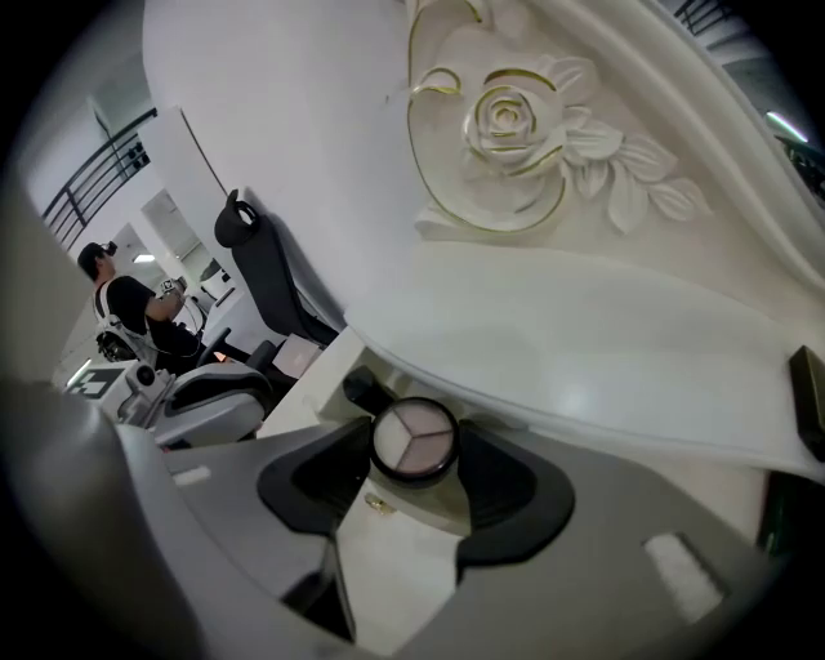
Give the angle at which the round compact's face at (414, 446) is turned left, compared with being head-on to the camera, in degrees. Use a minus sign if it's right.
0
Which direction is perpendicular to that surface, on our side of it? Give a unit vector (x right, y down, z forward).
x=0.00, y=-0.65, z=-0.76
